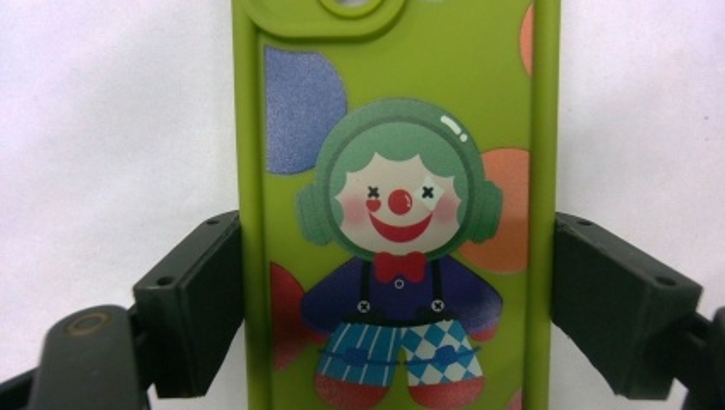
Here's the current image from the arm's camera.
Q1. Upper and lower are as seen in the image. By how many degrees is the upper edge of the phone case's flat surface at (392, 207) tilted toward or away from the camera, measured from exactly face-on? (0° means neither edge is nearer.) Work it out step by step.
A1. Normal (right, down, forward): (0.00, 0.10, -1.00)
Result: 6° toward

